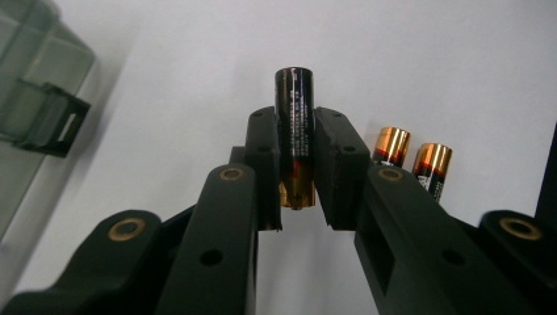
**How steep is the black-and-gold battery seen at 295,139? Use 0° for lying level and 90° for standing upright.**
3°.

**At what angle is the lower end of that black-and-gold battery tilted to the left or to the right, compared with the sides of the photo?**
Right by 4°.

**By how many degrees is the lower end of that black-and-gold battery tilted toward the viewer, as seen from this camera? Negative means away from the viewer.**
8

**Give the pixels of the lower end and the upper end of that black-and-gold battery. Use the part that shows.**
300,209 and 291,67

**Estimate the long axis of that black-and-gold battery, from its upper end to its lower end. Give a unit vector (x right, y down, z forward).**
(0.06, 1.00, -0.07)

